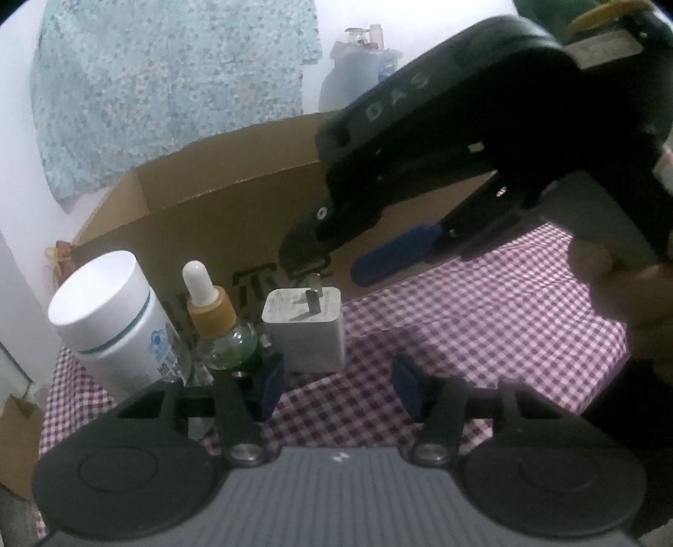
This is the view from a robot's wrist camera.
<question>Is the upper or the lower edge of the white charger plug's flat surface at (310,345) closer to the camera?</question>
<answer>Upper.</answer>
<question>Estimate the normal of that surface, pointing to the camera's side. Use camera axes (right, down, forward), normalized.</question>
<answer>(0.03, 0.58, -0.82)</answer>
